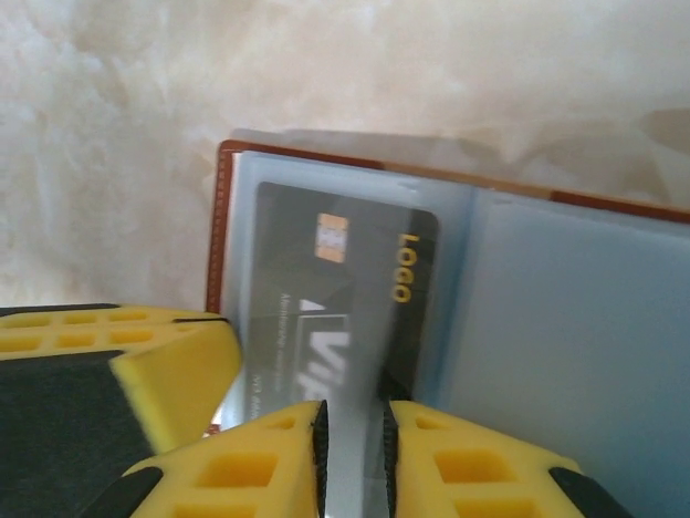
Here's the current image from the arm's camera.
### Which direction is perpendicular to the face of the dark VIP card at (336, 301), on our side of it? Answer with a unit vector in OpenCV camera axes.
(-0.58, 0.11, -0.81)

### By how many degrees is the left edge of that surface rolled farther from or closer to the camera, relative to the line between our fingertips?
Farther by 35°.

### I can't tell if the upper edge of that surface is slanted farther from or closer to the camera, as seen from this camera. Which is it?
Closer.

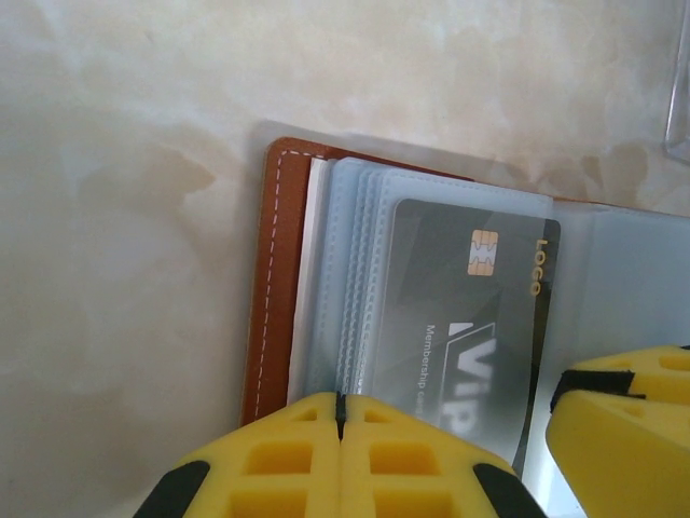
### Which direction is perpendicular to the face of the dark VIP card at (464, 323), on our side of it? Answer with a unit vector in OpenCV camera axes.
(0.44, 0.12, -0.89)

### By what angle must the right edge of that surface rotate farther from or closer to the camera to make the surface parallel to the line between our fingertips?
Turn it closer to the camera by 26°.

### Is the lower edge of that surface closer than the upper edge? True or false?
False.

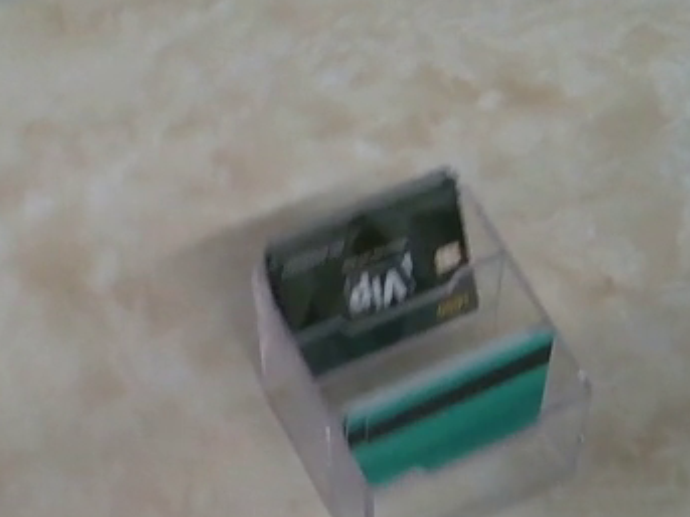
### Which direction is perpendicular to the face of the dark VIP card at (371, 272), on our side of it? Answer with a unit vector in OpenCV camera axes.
(0.46, 0.15, -0.88)

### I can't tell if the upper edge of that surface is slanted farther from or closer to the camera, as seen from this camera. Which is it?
Closer.

